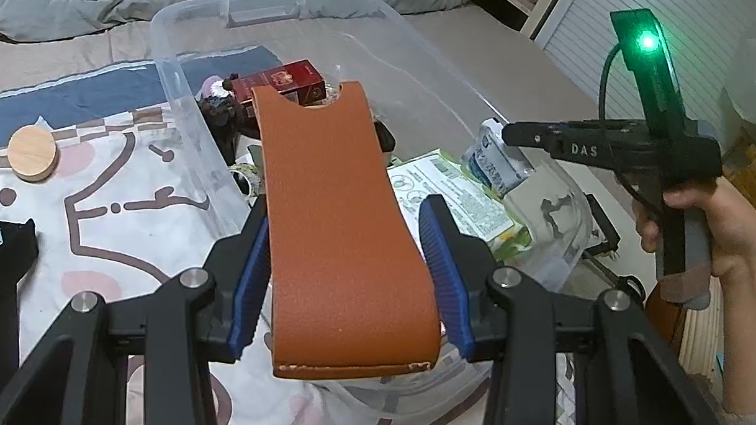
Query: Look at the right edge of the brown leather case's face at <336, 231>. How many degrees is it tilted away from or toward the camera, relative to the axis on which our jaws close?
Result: 6° away from the camera
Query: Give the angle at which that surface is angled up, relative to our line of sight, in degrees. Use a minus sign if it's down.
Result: 32
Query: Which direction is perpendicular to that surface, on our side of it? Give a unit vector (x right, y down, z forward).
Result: [0.18, -0.57, -0.80]
